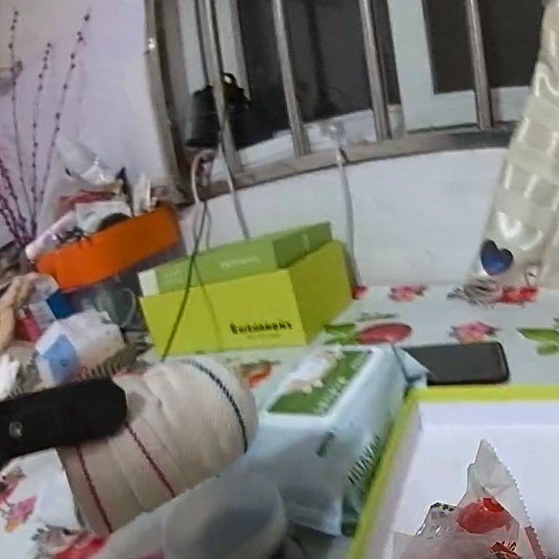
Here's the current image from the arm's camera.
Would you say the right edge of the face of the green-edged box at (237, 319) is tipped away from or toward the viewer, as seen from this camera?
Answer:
Toward
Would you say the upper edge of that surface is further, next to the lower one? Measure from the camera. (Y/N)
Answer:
N
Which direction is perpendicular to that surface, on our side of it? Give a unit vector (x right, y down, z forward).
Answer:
(-0.48, 0.34, -0.81)
